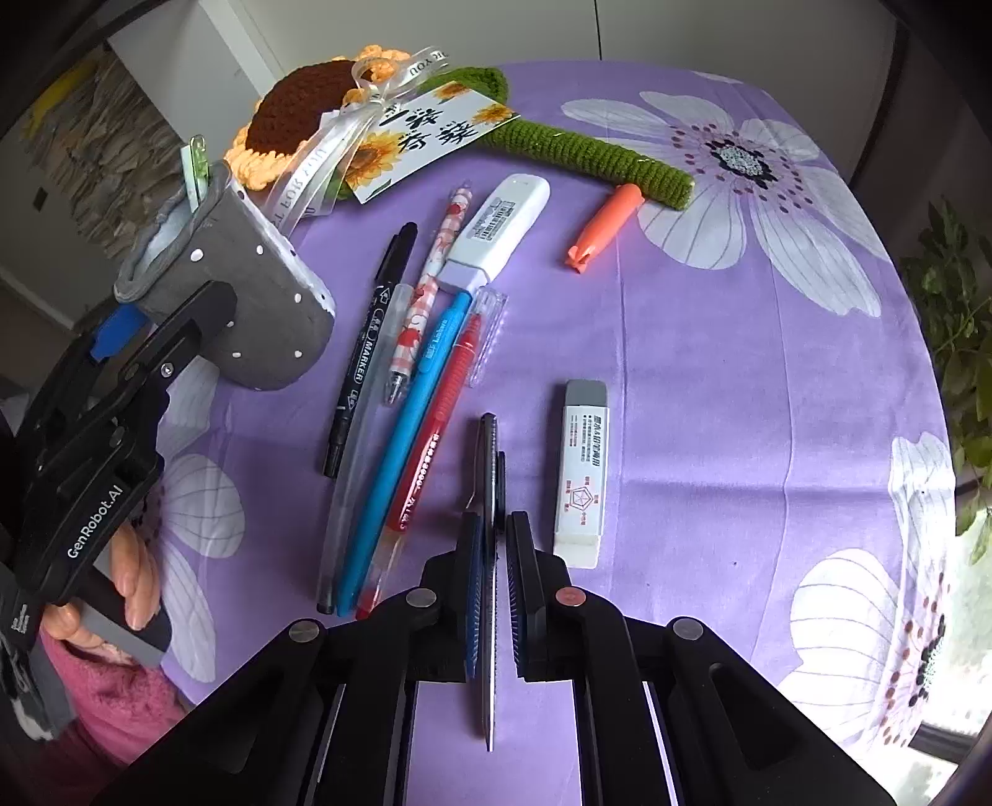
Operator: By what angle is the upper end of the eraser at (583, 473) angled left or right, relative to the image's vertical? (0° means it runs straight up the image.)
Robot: 4° right
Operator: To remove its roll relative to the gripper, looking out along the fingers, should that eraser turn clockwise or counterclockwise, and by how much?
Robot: turn it 7° counterclockwise
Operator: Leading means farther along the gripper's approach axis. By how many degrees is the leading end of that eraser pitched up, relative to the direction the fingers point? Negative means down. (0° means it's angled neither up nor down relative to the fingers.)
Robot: 59
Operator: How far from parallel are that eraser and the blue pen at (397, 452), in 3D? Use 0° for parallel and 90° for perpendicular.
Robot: 13°
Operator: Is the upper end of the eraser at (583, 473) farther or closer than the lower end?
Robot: farther
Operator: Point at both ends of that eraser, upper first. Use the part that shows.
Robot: (587, 380) and (575, 567)
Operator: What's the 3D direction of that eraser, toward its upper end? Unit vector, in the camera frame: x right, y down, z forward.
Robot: x=0.11, y=-0.94, z=0.33
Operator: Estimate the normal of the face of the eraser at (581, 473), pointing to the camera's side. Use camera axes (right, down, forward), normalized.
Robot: x=-0.16, y=-0.35, z=-0.92
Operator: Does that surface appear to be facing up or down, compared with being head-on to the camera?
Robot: up
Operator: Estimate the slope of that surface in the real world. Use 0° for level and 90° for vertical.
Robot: 2°
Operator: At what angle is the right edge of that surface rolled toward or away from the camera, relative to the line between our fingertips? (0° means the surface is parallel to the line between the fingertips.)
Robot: 10° toward the camera
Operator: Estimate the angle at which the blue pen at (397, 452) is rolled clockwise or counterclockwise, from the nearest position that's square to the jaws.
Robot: 22° clockwise
